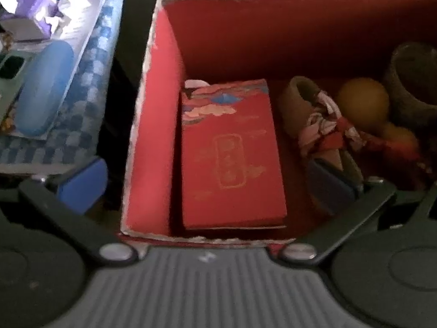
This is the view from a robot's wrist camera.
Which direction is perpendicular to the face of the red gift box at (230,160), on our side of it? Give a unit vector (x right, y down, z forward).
(-0.12, -0.35, -0.93)
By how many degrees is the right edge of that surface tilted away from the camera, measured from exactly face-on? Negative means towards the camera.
-5
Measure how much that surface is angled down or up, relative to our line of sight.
21° up
